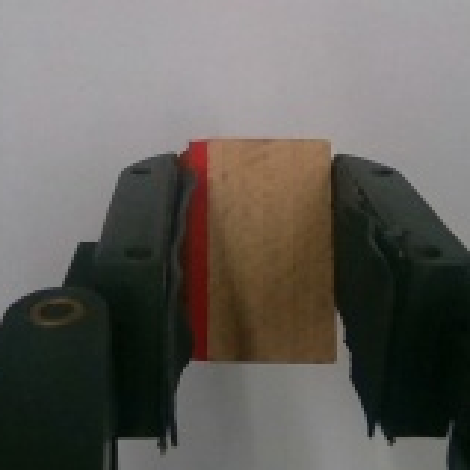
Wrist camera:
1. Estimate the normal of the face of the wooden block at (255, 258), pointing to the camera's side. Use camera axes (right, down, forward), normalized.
(0.05, 0.20, -0.98)
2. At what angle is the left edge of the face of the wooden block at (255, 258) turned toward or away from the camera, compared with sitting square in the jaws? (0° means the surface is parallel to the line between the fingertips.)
Away by 1 degree
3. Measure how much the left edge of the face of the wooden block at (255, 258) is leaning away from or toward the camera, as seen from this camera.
Toward by 4 degrees
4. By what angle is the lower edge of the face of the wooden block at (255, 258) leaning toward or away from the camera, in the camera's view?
Away by 13 degrees
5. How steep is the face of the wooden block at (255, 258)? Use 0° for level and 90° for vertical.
20 degrees
